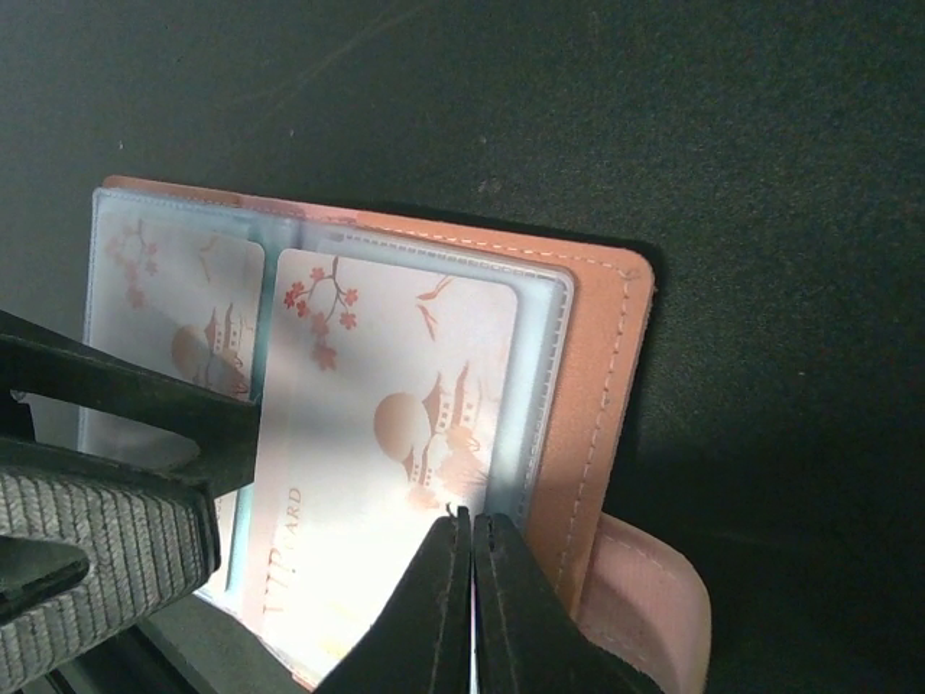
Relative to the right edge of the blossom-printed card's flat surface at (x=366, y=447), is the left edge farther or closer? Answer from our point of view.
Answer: Farther.
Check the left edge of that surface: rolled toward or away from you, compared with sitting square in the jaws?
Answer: Away.
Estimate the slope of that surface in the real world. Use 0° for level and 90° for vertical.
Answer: 5 deg.
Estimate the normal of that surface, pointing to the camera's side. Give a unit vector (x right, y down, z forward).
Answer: x=-0.48, y=0.05, z=-0.88
